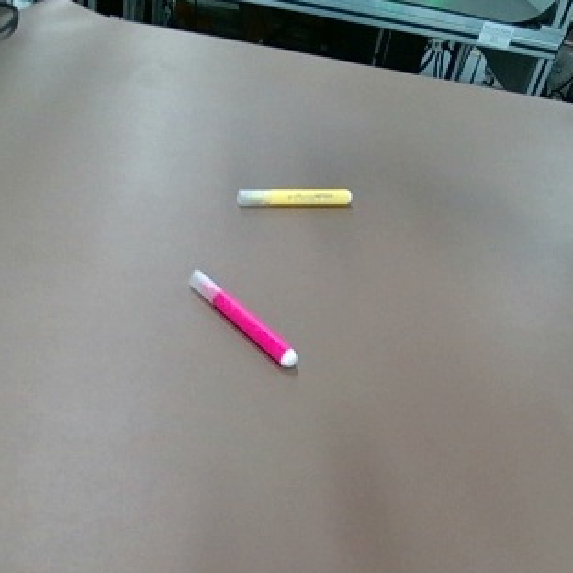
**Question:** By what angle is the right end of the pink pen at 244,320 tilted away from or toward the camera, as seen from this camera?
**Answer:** 37 deg toward the camera

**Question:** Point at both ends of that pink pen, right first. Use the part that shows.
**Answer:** 296,364 and 191,275

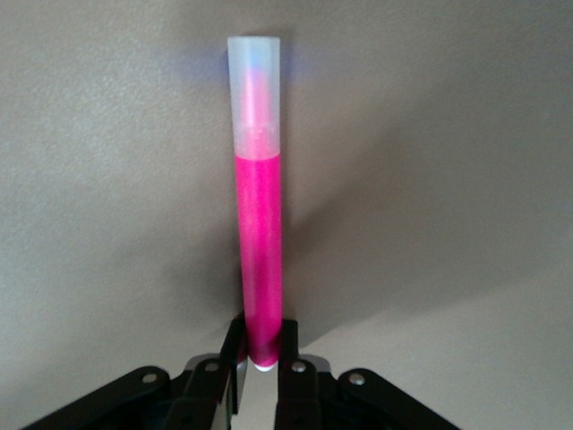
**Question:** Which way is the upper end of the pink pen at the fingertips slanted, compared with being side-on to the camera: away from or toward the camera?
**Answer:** toward the camera

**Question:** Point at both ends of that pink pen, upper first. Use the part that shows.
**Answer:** 251,37 and 266,370

